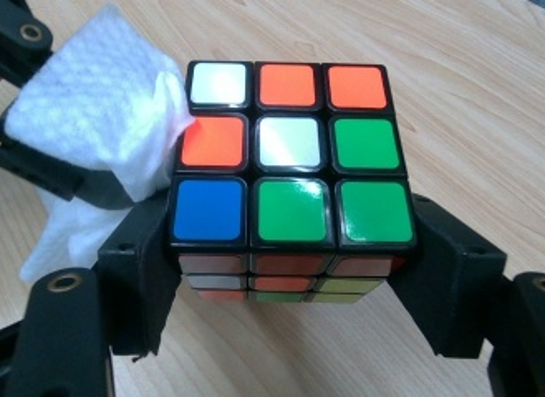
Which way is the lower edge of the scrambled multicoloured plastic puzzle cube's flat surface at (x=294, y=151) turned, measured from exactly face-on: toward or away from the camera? Toward.
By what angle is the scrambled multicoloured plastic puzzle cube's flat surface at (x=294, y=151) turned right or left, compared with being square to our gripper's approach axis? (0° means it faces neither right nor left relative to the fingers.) Left by 1°.
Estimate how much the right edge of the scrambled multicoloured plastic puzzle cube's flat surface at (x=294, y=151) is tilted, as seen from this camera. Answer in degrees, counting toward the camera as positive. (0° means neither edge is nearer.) -7
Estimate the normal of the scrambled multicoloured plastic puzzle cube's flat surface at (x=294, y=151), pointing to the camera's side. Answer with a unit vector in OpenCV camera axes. (0.06, -0.44, -0.89)
